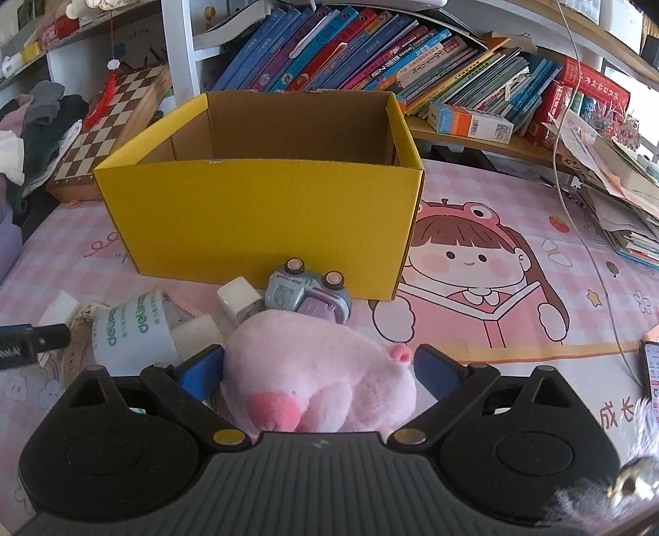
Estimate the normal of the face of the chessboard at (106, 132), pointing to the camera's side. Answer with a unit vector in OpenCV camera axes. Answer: x=-0.02, y=-0.33, z=-0.94
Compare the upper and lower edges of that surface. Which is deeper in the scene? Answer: upper
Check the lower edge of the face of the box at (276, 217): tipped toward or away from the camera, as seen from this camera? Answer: away
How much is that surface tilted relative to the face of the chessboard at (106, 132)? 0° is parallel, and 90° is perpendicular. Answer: 65°
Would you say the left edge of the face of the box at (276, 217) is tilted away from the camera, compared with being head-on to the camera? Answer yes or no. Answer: yes
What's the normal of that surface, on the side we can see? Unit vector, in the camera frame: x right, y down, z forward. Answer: x=-0.10, y=0.71, z=-0.69
